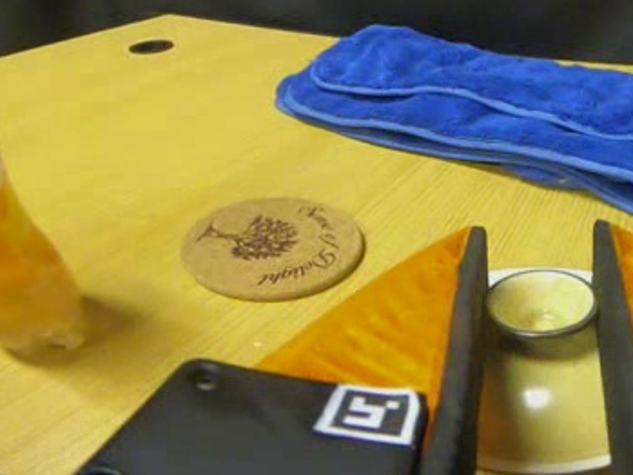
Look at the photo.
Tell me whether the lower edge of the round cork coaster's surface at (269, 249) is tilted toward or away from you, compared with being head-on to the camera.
toward
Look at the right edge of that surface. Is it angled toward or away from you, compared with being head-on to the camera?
toward
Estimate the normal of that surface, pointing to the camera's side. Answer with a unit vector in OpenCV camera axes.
x=-0.16, y=-0.79, z=-0.59
